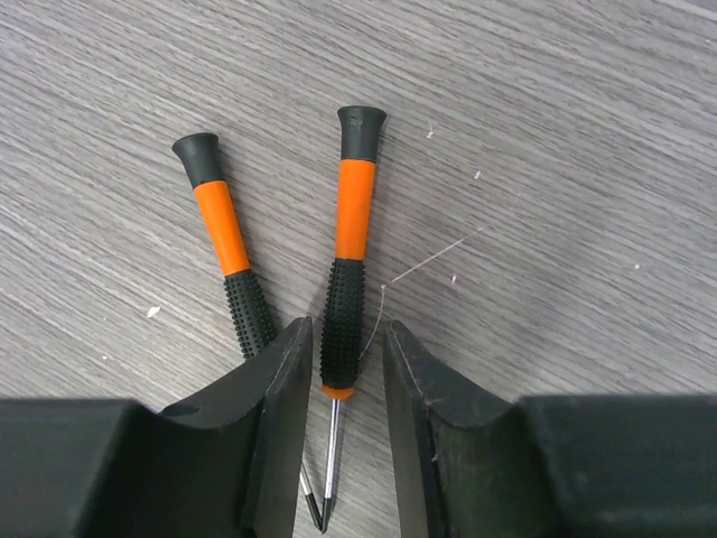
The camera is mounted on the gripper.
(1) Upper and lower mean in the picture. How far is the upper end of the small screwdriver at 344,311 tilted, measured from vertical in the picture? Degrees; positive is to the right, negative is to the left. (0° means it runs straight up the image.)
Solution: 5
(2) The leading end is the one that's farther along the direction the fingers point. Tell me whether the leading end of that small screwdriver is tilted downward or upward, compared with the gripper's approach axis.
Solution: up
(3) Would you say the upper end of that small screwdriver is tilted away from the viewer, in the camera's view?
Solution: no
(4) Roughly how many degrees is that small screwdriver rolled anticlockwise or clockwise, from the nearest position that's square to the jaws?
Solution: 7 degrees clockwise
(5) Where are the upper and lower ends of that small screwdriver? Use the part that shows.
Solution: 362,106 and 325,533
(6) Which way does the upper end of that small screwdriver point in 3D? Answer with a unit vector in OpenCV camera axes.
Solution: x=0.09, y=-0.98, z=-0.15
